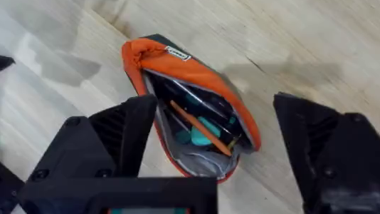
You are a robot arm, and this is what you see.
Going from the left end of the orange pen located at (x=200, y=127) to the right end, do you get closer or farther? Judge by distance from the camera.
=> farther
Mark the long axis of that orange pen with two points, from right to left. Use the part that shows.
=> (x=231, y=154) and (x=170, y=101)
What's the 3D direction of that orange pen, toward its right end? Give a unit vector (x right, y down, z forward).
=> [0.75, 0.66, 0.10]
